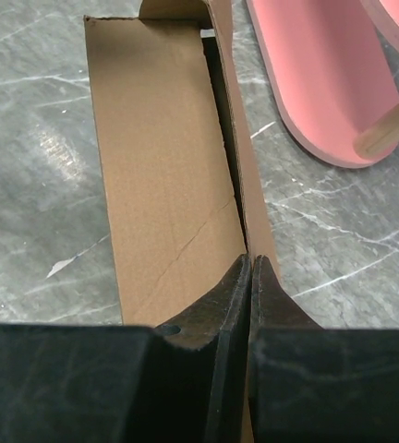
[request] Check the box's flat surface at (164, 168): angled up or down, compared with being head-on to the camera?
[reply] up
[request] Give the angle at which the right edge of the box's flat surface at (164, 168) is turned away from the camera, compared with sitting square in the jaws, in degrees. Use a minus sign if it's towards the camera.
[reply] 11
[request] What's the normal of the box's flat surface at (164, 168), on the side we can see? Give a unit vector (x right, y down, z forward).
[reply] (0.00, -0.21, -0.98)
